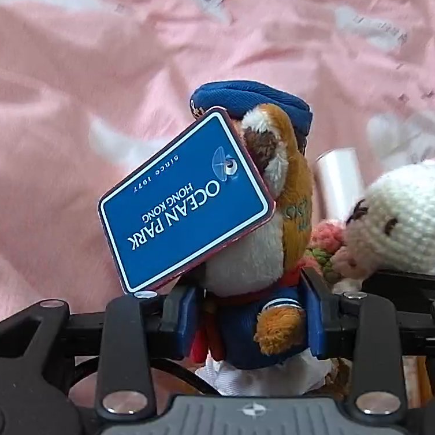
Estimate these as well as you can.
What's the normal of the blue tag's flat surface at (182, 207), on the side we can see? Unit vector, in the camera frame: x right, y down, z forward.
x=-0.45, y=-0.15, z=-0.88
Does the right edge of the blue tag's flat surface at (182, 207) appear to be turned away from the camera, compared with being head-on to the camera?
no
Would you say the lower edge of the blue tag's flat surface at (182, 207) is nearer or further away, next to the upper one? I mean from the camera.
nearer
